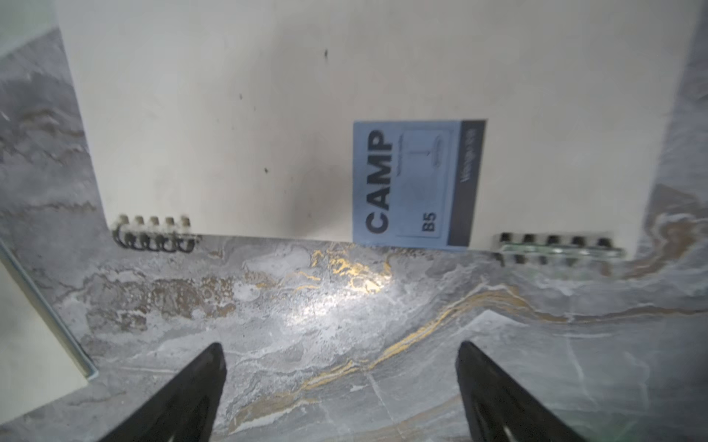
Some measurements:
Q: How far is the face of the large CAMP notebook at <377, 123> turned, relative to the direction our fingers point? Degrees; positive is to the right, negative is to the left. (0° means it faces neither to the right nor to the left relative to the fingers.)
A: -8
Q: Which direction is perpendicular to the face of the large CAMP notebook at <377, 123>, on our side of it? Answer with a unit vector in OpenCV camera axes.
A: [-0.10, 0.26, -0.96]
